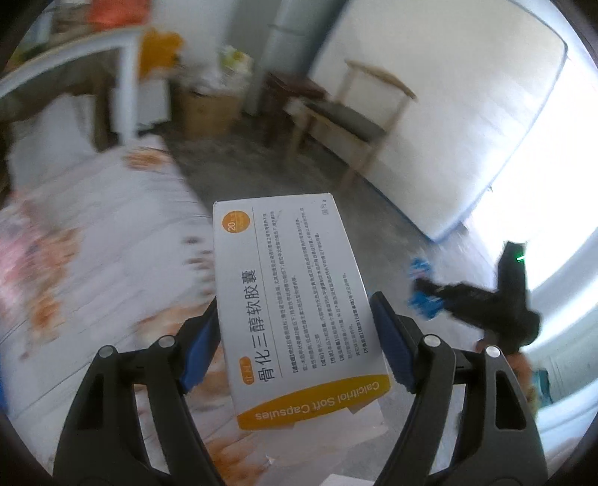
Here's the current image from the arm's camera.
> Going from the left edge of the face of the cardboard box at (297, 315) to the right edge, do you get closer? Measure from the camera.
No
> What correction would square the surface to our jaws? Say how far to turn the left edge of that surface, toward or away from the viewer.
Turn it 8 degrees away from the viewer
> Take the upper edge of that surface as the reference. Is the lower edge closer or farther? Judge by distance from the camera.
Closer
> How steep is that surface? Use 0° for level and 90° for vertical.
12 degrees
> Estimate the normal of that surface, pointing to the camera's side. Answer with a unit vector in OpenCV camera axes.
(0.15, -0.50, -0.85)
